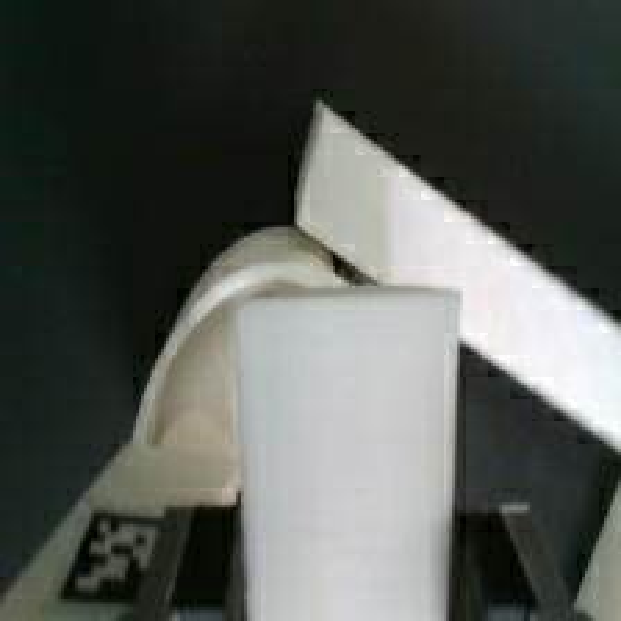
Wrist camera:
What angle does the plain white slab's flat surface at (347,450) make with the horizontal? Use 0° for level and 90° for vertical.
11 degrees.
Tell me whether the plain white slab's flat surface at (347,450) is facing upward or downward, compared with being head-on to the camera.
Down.
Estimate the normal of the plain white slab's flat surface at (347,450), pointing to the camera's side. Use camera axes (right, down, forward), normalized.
(-0.02, 0.13, -0.99)
